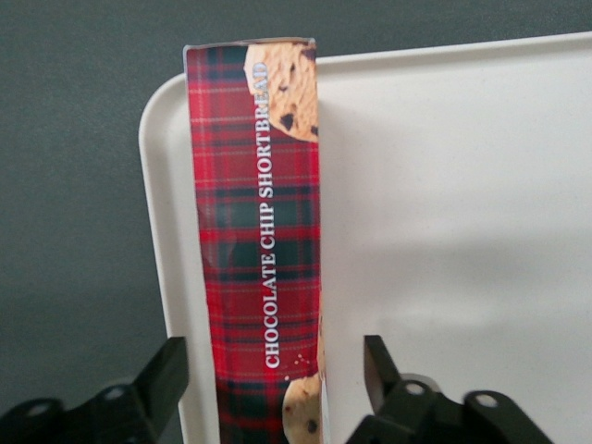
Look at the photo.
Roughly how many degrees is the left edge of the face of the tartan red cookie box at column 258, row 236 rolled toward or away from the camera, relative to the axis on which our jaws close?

0°

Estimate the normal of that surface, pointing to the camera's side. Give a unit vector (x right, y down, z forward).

[0.00, 0.10, -1.00]

